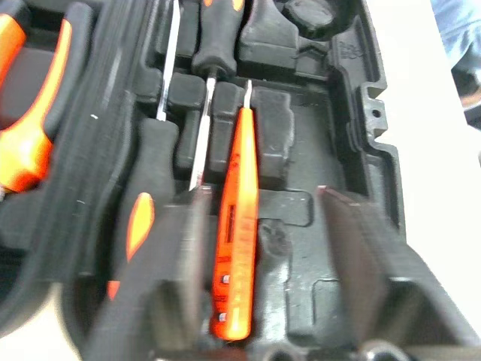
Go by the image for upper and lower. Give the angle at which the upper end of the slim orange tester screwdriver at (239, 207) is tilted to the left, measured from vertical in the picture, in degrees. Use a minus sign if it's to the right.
-4
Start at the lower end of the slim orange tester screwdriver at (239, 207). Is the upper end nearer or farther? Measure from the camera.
Farther
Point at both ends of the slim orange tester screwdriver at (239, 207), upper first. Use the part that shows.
(248, 81) and (229, 341)
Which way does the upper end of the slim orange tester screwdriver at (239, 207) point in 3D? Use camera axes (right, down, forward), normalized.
[0.07, -0.91, 0.41]
